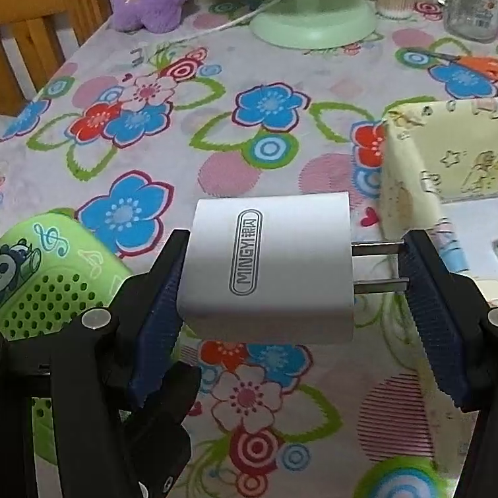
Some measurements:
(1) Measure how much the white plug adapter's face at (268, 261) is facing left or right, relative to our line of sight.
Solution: Left by 12 degrees.
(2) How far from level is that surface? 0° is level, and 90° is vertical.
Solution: 10 degrees.
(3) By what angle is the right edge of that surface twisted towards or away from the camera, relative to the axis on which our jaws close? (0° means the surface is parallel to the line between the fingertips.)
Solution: Towards by 7 degrees.
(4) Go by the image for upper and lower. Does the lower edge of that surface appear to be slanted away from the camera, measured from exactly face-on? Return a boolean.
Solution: False
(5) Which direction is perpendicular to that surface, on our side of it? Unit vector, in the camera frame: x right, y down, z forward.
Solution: (-0.23, -0.42, -0.88)
